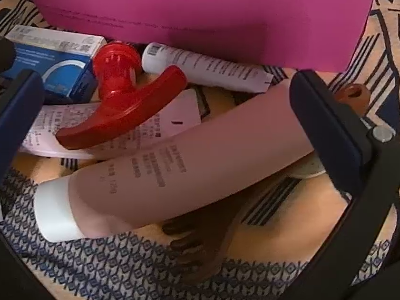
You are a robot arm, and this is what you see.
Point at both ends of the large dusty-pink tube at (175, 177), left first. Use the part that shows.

(34, 216) and (305, 109)

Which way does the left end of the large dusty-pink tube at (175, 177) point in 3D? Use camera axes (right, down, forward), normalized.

(-0.90, 0.42, -0.11)

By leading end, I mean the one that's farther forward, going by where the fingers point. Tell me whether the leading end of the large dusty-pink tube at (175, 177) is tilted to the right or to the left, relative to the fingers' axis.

Right

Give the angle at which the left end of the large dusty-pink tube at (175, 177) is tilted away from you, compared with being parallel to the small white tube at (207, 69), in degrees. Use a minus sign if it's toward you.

-5

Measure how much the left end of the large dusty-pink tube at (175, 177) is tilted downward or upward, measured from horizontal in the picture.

22° down

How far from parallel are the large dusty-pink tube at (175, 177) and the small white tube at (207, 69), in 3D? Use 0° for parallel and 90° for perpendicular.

44°

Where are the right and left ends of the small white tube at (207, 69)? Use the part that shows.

(270, 85) and (144, 50)

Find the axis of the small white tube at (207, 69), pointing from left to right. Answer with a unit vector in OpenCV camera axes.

(0.95, 0.32, -0.06)

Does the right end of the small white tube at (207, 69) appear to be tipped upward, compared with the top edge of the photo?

No

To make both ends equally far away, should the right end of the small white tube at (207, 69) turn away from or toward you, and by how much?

Turn it 7° away from me

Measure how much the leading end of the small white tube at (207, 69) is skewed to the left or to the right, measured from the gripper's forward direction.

68° left

